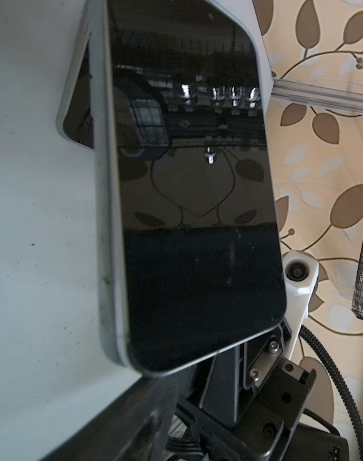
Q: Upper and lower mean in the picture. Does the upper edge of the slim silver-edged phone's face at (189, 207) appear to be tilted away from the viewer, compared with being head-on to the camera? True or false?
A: True
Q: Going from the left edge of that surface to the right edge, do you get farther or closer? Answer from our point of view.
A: Farther
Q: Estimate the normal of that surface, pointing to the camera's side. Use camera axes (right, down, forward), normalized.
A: [0.41, -0.10, -0.91]
